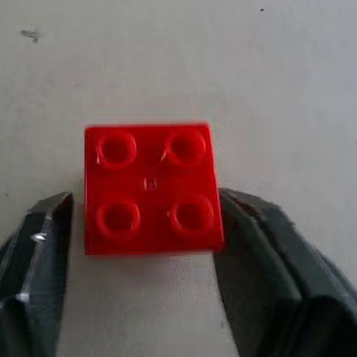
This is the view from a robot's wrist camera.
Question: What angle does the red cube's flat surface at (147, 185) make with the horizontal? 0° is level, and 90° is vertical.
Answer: 2 degrees

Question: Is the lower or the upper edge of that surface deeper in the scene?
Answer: the upper edge

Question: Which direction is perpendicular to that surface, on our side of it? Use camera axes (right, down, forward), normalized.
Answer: x=0.17, y=-0.23, z=-0.96

